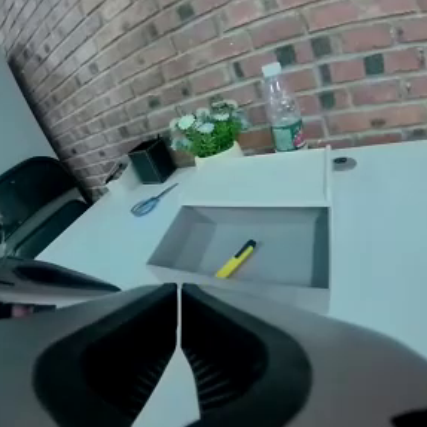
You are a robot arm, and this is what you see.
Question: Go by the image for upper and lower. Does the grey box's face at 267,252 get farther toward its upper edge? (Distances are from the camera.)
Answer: yes

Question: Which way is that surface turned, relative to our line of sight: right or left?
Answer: left

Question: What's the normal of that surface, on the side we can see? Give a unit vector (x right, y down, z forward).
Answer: (-0.33, -0.71, -0.62)

